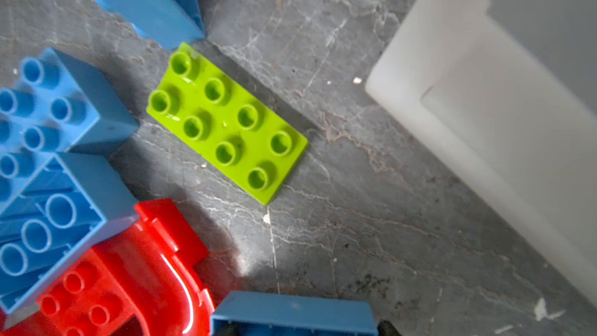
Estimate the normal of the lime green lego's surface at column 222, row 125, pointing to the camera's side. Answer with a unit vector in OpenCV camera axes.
(-0.14, -0.02, -0.99)
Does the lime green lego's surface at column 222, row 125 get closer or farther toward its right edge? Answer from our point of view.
closer
